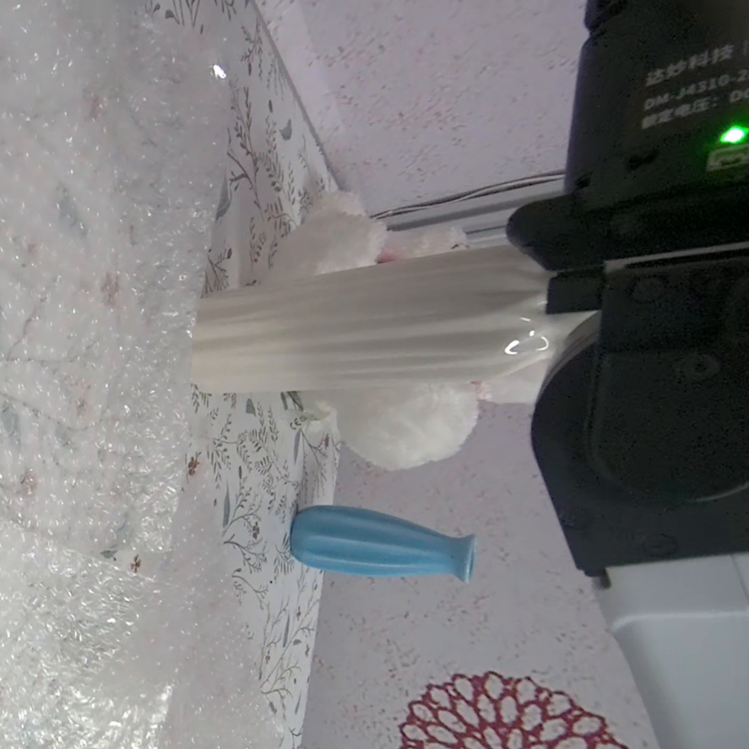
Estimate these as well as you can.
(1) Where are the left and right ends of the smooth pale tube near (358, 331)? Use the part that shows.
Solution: (192, 354) and (590, 298)
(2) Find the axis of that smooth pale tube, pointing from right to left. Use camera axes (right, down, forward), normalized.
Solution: [-0.99, 0.04, 0.15]
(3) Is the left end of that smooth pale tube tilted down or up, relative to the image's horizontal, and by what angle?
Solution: 8° down
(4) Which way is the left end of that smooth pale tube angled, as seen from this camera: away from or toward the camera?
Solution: away from the camera
